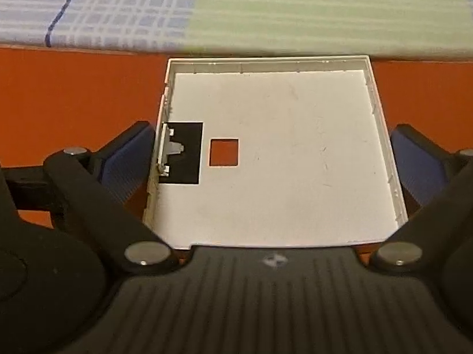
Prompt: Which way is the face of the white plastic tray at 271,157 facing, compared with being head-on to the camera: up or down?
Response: Up

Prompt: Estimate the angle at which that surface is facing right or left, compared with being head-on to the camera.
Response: 1 deg left

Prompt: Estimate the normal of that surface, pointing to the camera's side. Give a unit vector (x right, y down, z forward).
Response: (-0.08, -0.44, -0.90)

